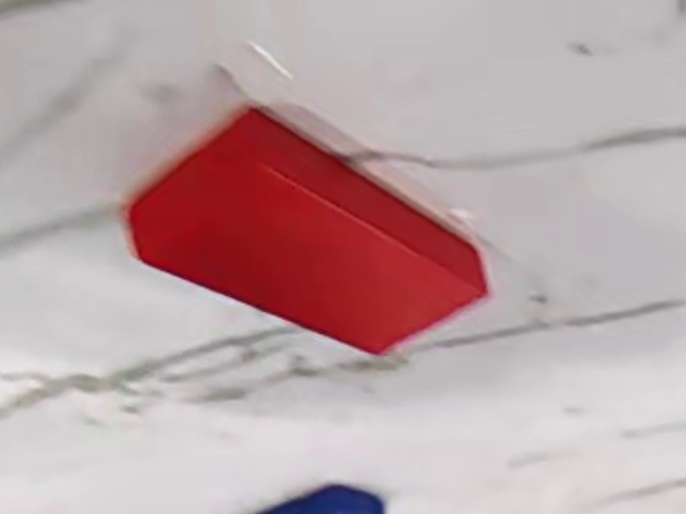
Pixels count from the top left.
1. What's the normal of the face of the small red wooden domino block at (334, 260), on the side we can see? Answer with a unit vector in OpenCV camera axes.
[0.17, 0.83, -0.53]
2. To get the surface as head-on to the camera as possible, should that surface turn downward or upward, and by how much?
Turn it up by 57°.
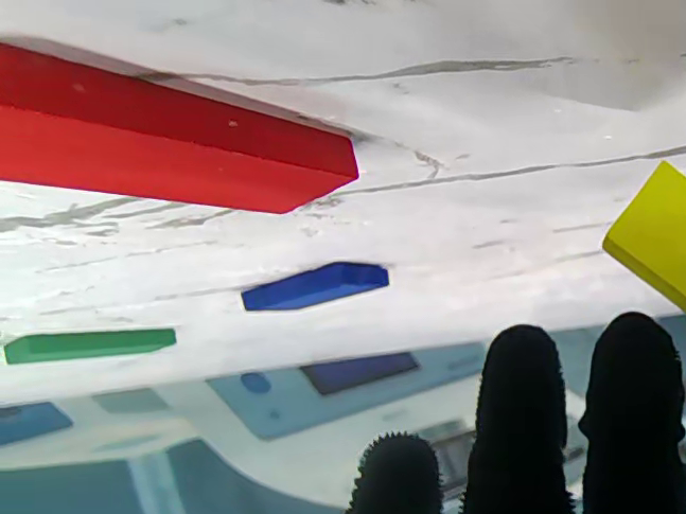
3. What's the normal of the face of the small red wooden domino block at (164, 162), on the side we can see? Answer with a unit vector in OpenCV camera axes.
[0.17, 0.95, -0.25]
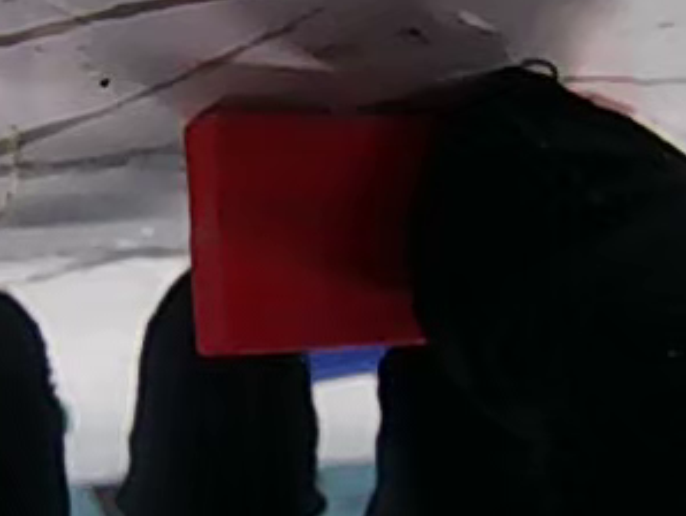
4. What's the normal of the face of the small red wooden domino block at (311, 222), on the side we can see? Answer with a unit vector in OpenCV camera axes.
[0.30, 0.17, -0.94]
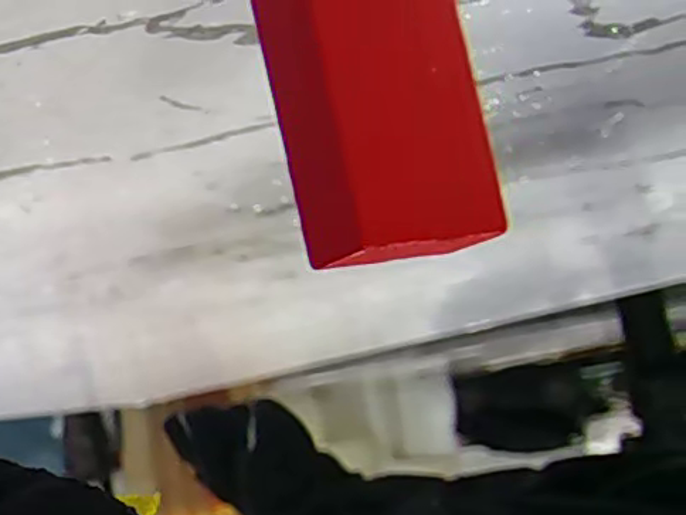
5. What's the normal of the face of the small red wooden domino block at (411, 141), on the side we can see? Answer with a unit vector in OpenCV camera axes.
[0.69, -0.26, -0.67]
